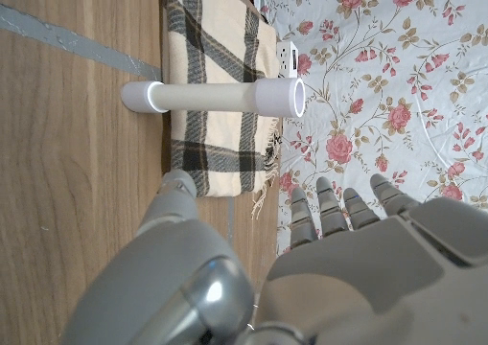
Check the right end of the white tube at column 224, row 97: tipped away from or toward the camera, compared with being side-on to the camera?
toward the camera
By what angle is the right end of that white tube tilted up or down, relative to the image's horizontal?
0°
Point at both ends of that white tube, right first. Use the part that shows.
column 304, row 97 and column 122, row 98
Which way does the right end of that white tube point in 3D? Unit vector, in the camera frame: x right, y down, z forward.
[0.82, 0.10, -0.56]
